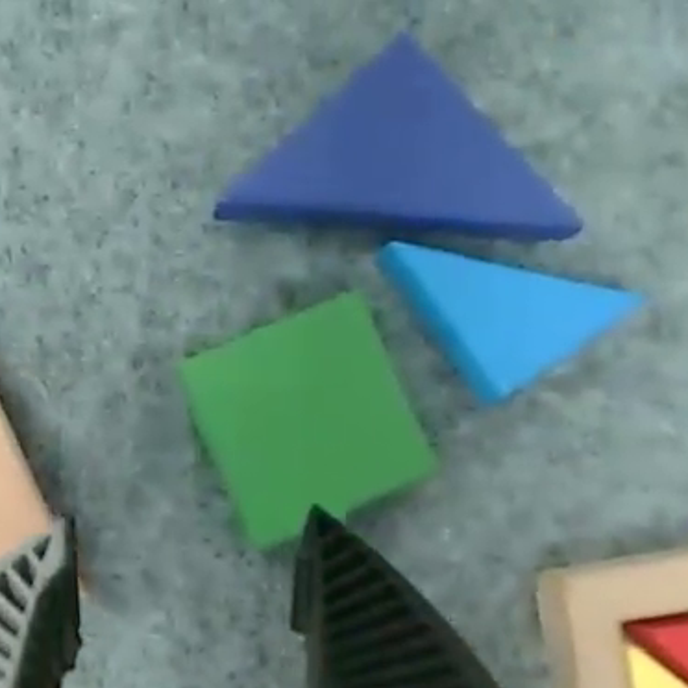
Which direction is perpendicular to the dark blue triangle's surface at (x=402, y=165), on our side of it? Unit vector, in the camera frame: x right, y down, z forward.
[0.29, -0.19, -0.94]
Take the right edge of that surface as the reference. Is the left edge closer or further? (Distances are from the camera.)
Closer.
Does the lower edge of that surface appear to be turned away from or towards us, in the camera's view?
Towards.
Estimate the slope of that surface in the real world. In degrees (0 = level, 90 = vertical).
1°.
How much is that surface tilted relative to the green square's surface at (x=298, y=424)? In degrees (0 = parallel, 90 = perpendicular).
1°.
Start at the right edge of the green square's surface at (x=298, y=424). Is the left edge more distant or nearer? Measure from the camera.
Nearer.
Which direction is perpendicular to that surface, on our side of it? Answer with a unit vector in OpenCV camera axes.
[0.27, -0.19, -0.94]
